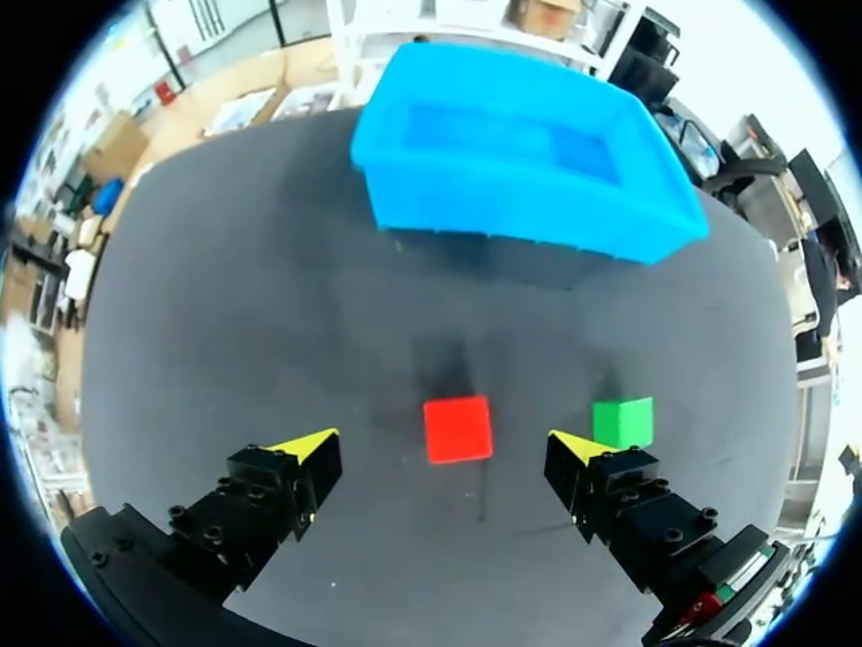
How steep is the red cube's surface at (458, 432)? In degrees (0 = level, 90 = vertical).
2°.
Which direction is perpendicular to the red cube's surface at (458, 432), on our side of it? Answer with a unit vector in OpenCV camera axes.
[0.01, -0.25, -0.97]
